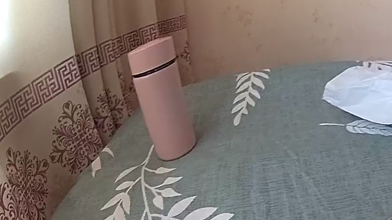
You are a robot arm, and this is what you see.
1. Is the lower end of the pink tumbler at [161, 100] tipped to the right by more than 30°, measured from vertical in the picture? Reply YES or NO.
NO
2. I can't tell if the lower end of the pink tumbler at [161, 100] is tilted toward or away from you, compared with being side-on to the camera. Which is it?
away
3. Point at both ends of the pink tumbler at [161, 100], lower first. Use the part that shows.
[178, 157] and [149, 41]
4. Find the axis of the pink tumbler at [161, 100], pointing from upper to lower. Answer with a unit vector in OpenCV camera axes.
(0.25, 0.90, 0.35)
